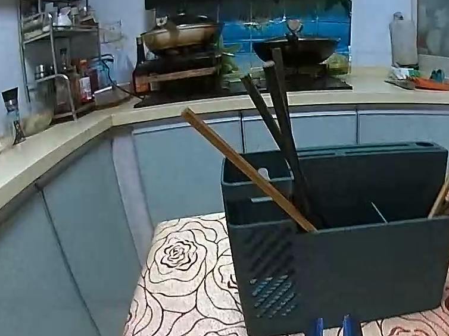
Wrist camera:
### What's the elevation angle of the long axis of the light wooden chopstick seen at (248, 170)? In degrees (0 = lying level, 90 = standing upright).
51°

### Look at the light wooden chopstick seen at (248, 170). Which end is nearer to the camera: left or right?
The left end

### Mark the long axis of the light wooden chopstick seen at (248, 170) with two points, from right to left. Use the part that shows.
(314, 231) and (183, 109)

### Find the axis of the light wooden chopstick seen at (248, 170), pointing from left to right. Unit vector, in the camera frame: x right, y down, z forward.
(0.66, 0.58, 0.48)

